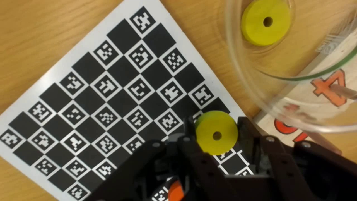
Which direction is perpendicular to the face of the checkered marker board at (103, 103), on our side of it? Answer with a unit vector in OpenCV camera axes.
[0.05, 0.30, -0.95]
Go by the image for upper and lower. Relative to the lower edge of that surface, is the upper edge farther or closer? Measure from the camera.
Closer.
